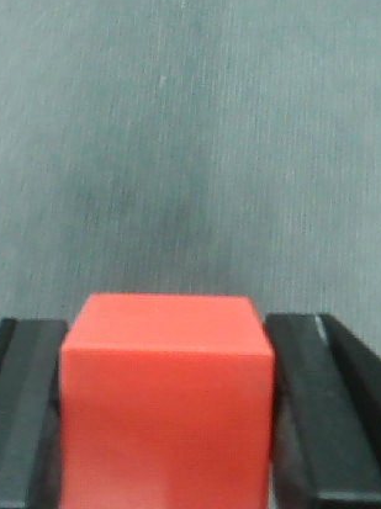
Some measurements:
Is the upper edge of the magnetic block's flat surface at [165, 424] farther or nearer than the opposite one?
Nearer.
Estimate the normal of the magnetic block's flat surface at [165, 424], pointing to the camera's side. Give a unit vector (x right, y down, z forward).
(0.02, 0.31, -0.95)
